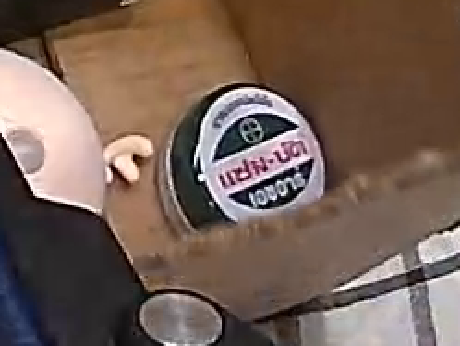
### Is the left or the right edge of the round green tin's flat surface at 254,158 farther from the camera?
the right edge

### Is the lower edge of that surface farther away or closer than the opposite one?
closer

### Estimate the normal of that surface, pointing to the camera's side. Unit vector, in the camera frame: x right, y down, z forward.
[0.56, -0.36, -0.74]

